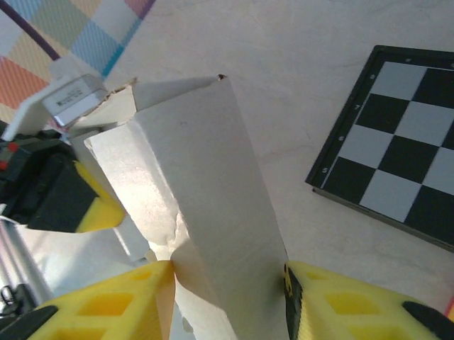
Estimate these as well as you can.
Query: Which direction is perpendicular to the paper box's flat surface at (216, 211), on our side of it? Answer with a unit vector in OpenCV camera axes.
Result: (0.60, 0.02, -0.80)
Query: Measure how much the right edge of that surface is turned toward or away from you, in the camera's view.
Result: 35 degrees away
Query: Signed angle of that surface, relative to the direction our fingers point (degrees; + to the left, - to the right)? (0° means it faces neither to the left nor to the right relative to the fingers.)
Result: -39
